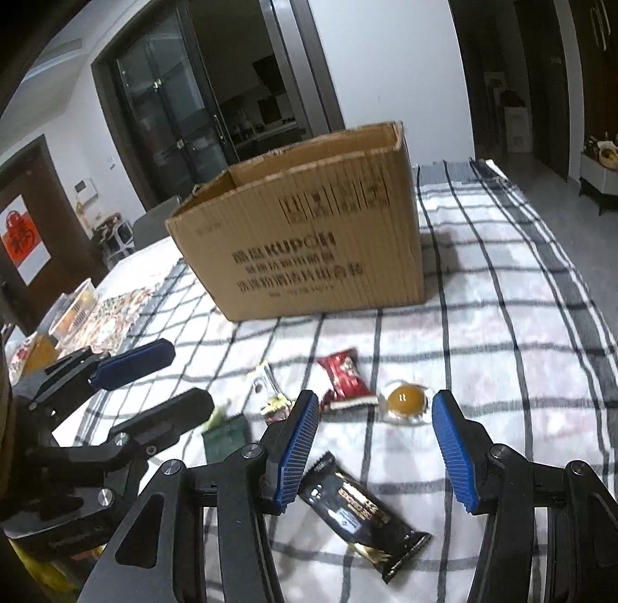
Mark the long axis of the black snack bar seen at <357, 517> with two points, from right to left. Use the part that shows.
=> <410, 561> and <308, 467>
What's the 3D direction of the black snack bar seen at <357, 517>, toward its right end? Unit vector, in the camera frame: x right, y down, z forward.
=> x=0.54, y=0.34, z=-0.77
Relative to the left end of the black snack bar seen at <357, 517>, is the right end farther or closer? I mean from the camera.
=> Closer.
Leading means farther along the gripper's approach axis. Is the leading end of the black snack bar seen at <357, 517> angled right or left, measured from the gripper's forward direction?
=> Left.
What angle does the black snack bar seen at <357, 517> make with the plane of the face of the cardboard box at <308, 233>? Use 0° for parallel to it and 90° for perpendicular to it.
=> 38 degrees.
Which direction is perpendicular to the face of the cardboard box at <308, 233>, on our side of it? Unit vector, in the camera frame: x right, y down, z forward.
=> x=-0.24, y=0.71, z=-0.66
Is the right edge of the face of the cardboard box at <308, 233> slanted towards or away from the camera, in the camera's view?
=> Towards.
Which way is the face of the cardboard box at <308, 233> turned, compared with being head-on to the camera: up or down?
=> Down.
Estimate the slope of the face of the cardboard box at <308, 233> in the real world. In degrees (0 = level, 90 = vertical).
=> 88 degrees.
